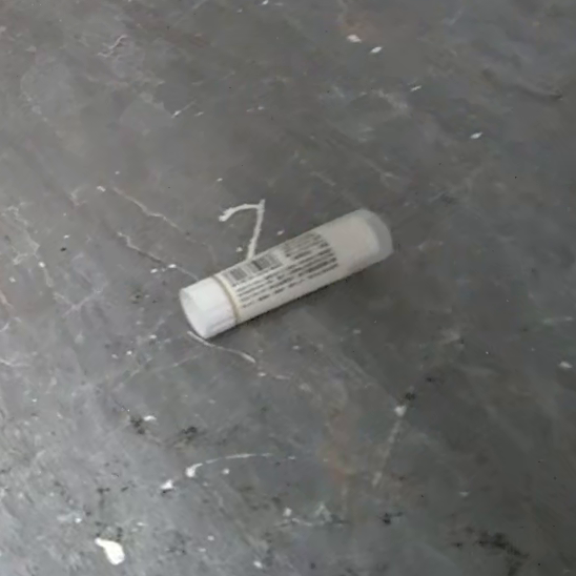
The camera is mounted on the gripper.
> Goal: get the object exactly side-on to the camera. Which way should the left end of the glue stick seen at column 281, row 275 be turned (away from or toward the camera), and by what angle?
turn it away from the camera by 21°
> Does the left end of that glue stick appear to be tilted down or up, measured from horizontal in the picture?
down
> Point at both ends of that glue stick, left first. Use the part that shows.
column 187, row 320 and column 386, row 225
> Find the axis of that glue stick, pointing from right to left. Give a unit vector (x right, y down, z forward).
(-0.83, 0.44, -0.36)
